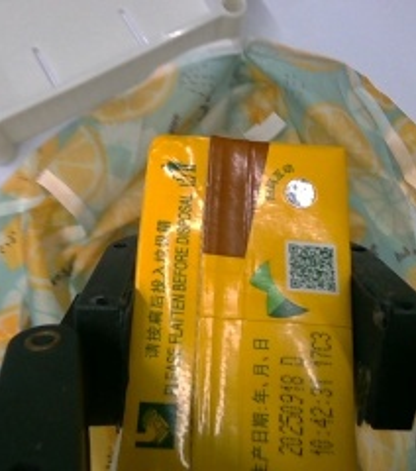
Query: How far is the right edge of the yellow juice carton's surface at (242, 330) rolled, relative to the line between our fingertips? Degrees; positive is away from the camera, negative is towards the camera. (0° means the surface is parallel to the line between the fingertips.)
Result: 2
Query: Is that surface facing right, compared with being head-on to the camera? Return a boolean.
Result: true
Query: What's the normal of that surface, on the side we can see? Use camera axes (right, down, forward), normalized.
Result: x=0.08, y=-0.29, z=-0.95
